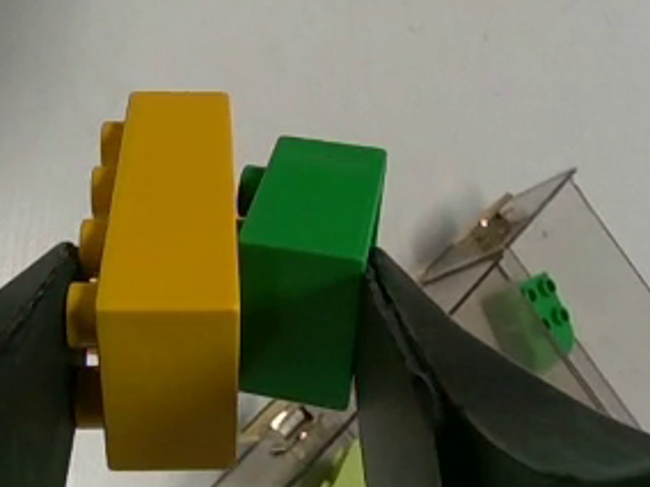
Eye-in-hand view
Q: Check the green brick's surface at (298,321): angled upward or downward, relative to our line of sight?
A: down
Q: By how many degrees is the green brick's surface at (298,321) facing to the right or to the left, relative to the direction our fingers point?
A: left by 9 deg
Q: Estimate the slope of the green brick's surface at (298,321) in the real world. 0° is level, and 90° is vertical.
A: 65 deg
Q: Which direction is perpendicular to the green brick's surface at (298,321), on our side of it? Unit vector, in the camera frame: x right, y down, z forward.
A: [-0.09, 0.58, -0.81]
